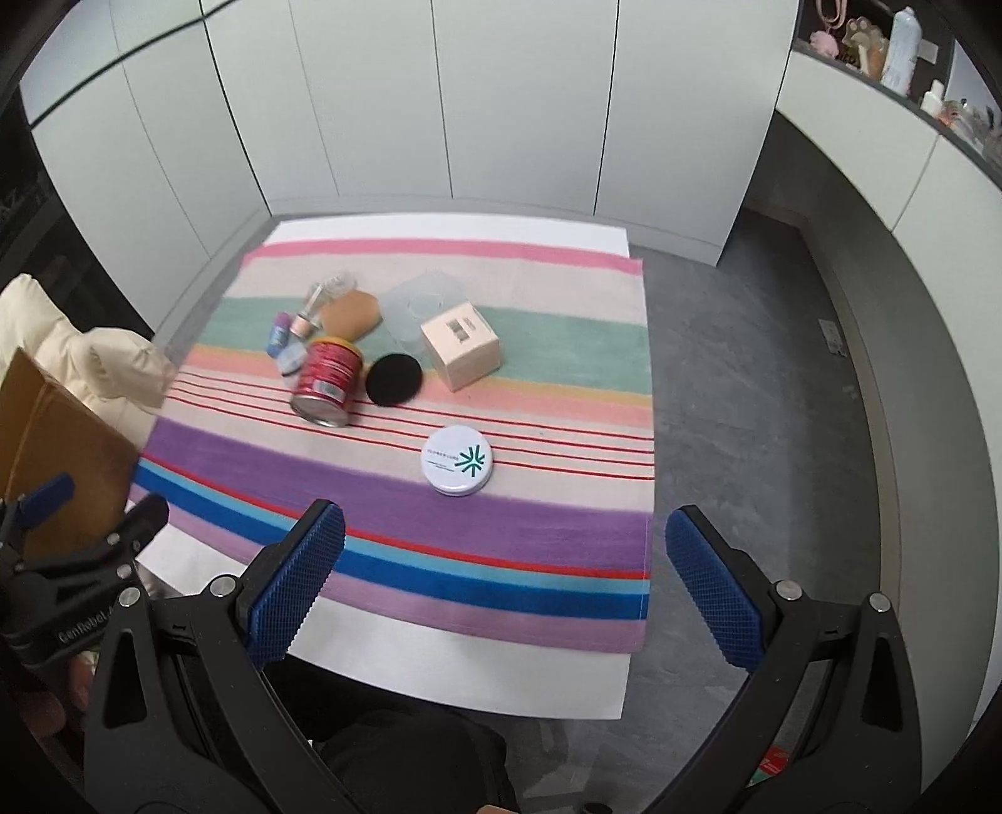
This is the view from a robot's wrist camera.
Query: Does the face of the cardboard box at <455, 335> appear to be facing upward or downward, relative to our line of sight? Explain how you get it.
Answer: Normal (right, down, forward): x=-0.05, y=-0.46, z=-0.89
Result: up
